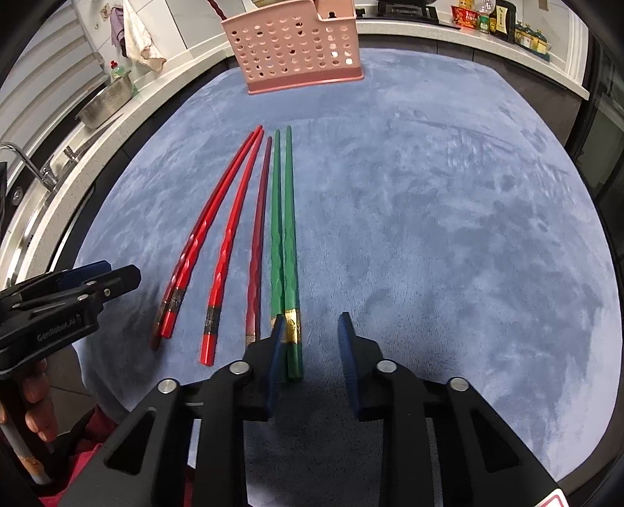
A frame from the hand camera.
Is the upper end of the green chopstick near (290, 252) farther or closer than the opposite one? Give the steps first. Ends: upper (289, 125); lower (296, 380)
Axis, lower to upper (right, down, forward): x=-0.07, y=-0.86, z=0.51
Result: farther
